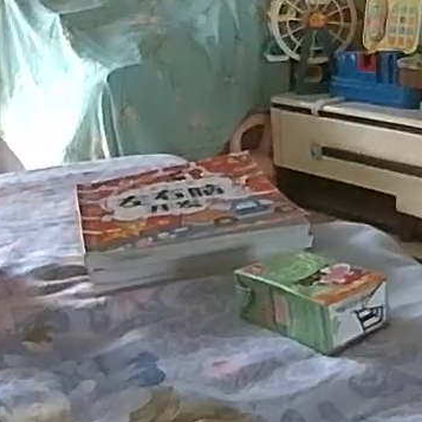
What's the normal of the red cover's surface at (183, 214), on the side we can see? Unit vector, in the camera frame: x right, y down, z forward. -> (-0.07, -0.93, -0.35)
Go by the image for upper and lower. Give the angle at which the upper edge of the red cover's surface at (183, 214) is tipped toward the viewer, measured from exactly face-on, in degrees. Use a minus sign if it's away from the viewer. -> -69
